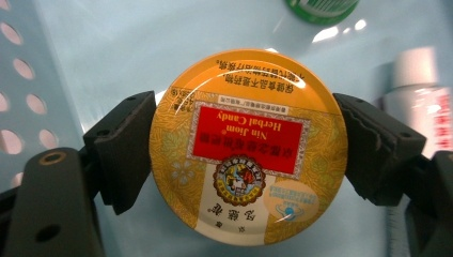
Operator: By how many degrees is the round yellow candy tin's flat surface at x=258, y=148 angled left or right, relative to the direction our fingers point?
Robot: 4° left
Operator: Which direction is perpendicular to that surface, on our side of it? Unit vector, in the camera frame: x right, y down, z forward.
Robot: (-0.06, -0.01, -1.00)
